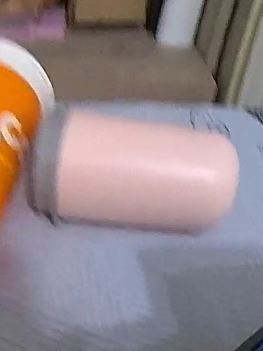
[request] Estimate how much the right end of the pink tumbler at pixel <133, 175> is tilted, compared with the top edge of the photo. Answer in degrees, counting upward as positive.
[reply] -10
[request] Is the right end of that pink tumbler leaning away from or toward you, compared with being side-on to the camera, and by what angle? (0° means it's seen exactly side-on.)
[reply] away by 6°
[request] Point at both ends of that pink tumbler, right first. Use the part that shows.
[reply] <236, 192> and <31, 157>
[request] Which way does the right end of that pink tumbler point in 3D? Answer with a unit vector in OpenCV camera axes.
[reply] (0.98, 0.17, 0.10)
